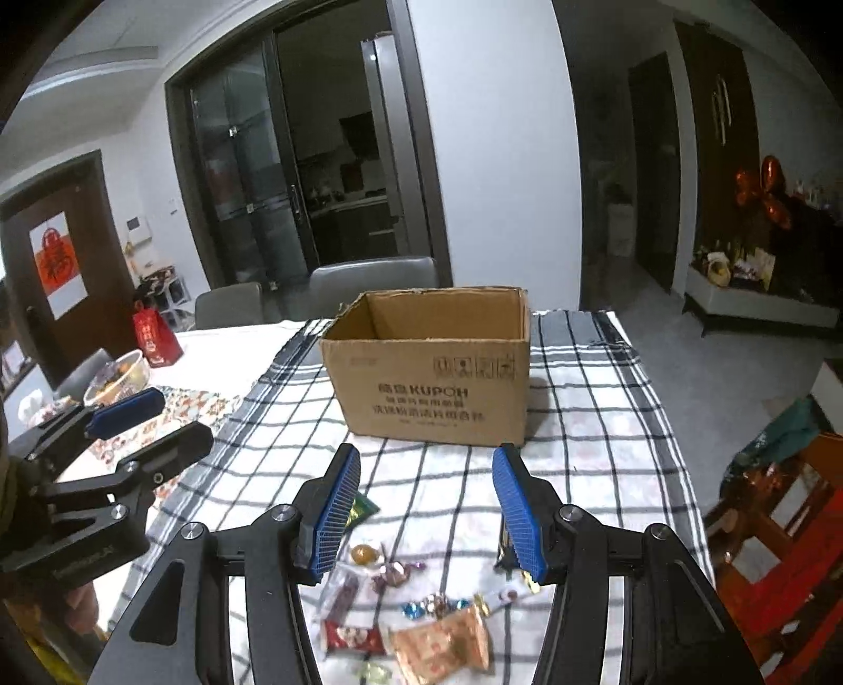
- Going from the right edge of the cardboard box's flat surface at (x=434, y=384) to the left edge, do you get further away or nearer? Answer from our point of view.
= Further away
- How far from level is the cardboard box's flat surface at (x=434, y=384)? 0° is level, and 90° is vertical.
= 88 deg
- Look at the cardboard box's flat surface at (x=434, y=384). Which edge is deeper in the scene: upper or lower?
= Lower
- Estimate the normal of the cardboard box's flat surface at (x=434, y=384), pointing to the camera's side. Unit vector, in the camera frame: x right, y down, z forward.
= [-0.26, 0.52, -0.82]
